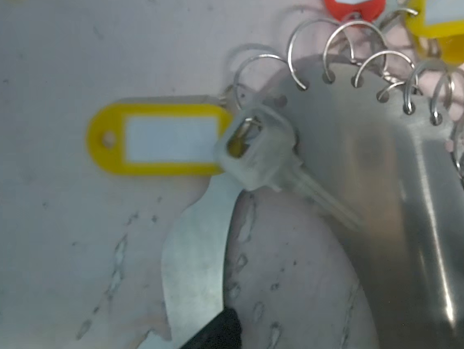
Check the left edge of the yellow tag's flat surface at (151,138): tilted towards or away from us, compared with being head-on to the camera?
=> away from us
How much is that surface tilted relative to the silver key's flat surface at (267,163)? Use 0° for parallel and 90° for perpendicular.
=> 6 deg
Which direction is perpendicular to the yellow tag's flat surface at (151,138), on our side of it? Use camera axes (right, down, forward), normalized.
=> [-0.34, 0.08, -0.94]
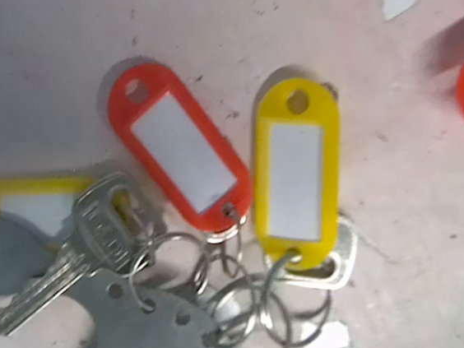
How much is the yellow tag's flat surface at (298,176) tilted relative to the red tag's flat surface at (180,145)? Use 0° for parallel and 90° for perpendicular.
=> 3 deg
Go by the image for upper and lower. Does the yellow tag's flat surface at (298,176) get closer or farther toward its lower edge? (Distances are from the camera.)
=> farther
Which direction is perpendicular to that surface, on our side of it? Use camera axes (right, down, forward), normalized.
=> [-0.01, 0.20, -0.98]
